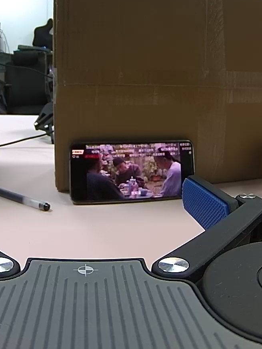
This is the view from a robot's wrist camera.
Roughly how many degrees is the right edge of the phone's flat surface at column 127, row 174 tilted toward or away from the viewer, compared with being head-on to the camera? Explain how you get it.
Normal (right, down, forward): x=0.22, y=-0.01, z=-0.98
Result: away by 12 degrees
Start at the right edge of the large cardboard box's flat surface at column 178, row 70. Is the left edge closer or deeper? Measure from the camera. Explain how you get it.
Normal (right, down, forward): x=0.19, y=0.32, z=-0.93
Result: closer
